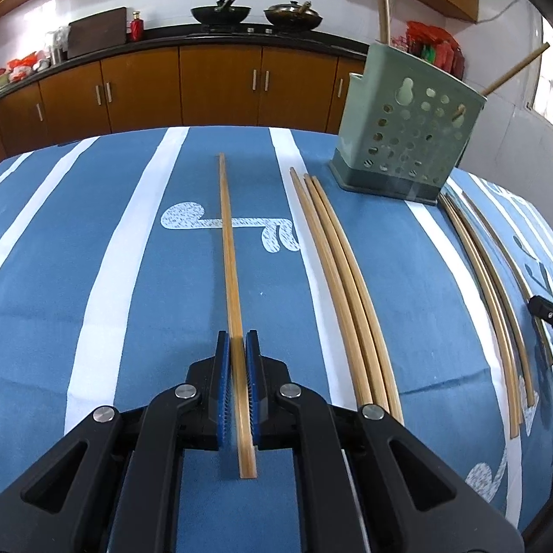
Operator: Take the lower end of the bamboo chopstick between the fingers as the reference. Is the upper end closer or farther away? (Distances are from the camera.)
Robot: farther away
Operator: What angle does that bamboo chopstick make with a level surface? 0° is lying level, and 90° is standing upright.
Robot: 2 degrees
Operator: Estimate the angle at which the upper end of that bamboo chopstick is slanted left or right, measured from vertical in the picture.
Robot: 5 degrees left
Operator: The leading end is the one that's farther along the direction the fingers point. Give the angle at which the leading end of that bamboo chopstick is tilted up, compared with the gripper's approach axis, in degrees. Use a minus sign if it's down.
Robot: 34
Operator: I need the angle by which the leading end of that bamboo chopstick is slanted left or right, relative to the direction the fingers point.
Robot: 5 degrees left
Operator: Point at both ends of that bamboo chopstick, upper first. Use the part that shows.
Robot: column 221, row 153 and column 248, row 478
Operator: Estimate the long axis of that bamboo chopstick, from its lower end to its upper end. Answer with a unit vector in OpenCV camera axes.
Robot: x=-0.17, y=-0.76, z=0.62
